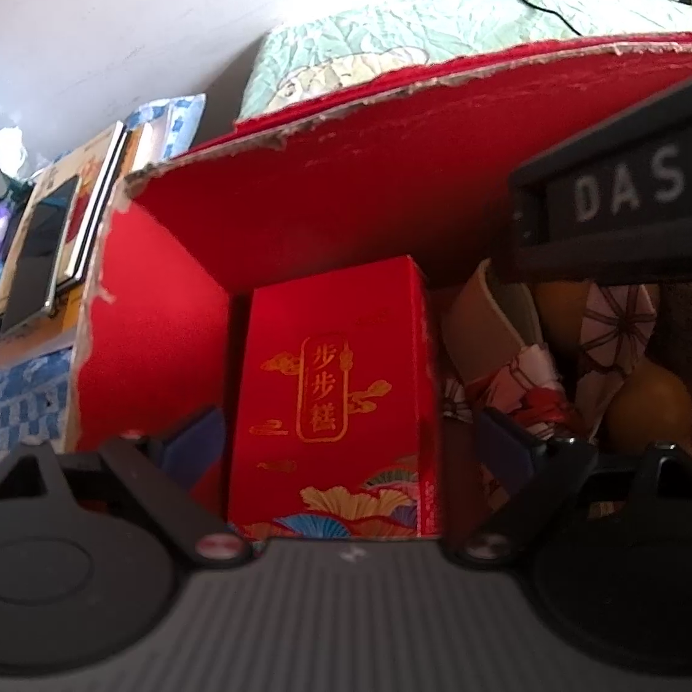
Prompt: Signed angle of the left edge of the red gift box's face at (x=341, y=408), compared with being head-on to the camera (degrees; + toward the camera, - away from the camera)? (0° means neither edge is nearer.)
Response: -23

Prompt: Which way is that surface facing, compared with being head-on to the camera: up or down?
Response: Up

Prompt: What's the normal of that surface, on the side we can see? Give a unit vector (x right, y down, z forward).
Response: x=-0.36, y=-0.37, z=-0.86

